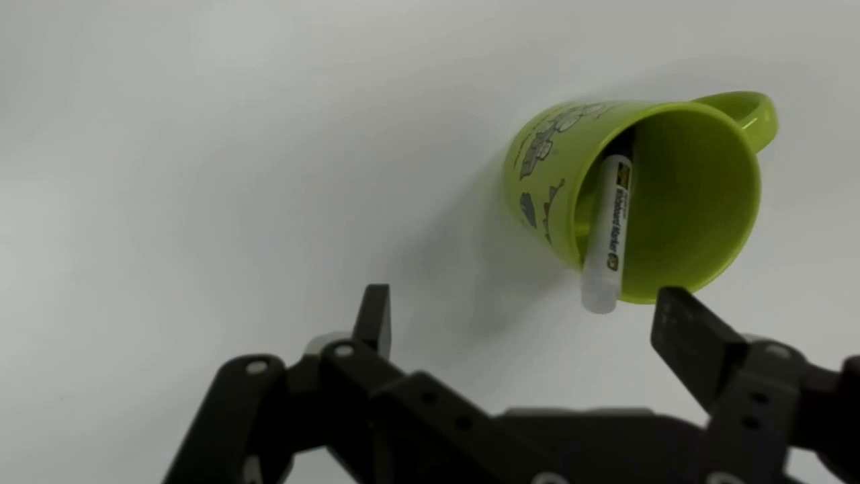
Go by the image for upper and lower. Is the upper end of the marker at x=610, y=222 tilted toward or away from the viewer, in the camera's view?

away from the viewer

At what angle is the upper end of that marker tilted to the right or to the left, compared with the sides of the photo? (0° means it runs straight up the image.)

to the right by 7°

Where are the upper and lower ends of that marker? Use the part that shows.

x=621, y=128 and x=599, y=314

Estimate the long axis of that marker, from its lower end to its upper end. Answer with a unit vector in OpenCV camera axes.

x=0.32, y=-0.68, z=0.66

